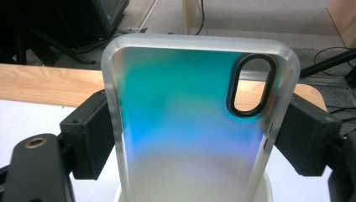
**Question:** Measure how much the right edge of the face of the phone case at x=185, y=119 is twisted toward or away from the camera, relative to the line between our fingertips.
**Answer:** 2° toward

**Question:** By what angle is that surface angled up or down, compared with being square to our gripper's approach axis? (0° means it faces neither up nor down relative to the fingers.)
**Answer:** 7° down

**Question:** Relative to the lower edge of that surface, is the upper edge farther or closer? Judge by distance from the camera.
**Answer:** closer

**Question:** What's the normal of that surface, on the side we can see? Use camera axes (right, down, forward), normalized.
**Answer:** (-0.03, 0.43, -0.90)

